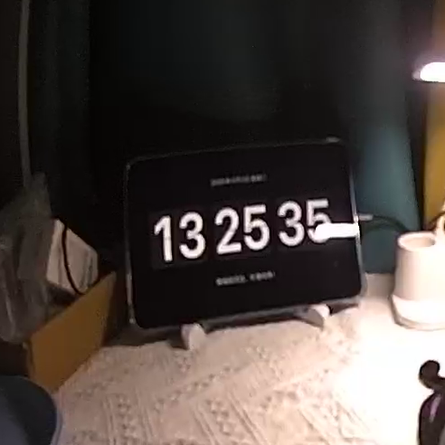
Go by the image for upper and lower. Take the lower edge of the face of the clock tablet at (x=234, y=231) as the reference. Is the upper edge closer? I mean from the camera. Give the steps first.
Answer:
Normal (right, down, forward): [-0.01, -0.27, -0.96]
Result: No
